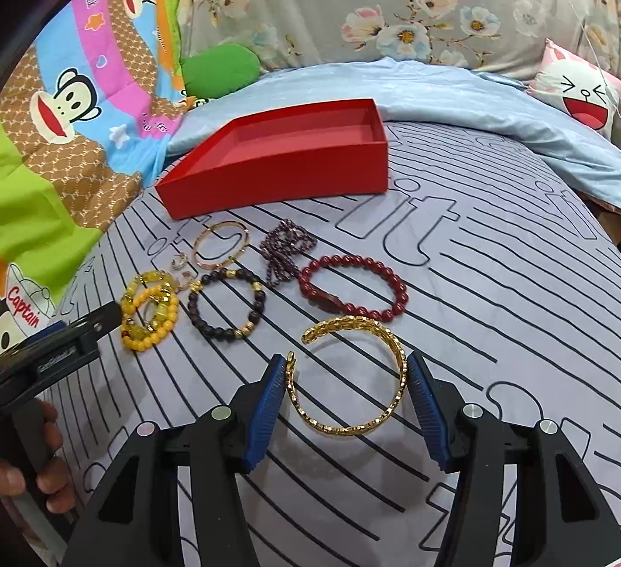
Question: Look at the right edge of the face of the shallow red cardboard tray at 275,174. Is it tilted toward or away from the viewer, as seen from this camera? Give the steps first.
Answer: Normal (right, down, forward): (-0.10, 0.78, -0.61)
Result: Toward

